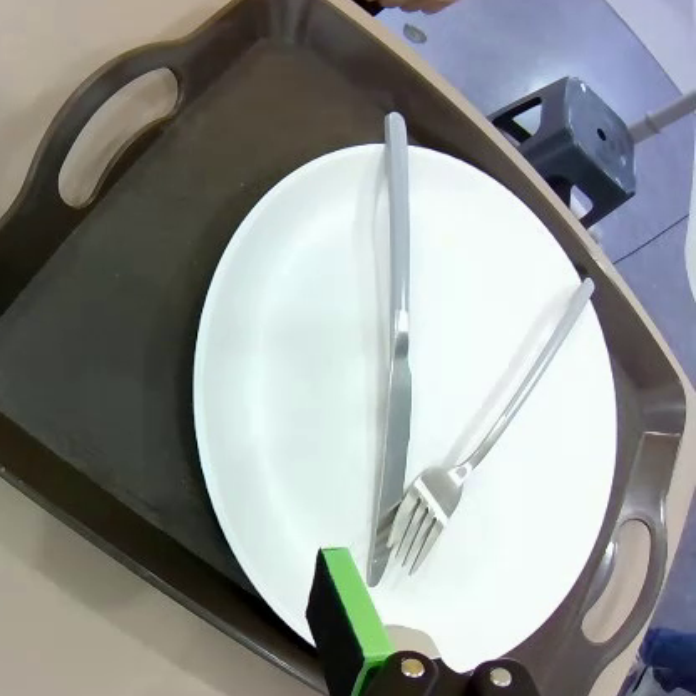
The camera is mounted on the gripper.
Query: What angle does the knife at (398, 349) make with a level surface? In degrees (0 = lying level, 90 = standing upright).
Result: 3°
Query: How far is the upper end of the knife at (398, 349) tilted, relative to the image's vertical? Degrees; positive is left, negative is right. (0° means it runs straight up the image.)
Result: -2
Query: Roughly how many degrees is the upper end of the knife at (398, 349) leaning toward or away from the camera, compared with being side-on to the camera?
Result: 13° away from the camera
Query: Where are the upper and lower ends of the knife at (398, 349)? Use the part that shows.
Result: (394, 112) and (379, 585)
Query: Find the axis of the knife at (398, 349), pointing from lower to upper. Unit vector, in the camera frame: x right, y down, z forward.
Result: [0.05, -0.98, 0.19]
